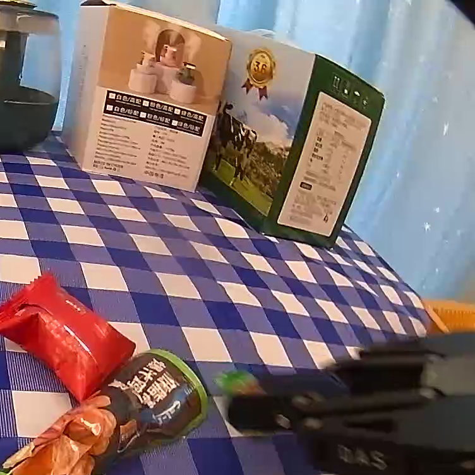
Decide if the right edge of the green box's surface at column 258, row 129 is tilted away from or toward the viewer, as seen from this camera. Toward the viewer.
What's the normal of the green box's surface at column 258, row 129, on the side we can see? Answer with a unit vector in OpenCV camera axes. x=-0.74, y=-0.06, z=-0.67
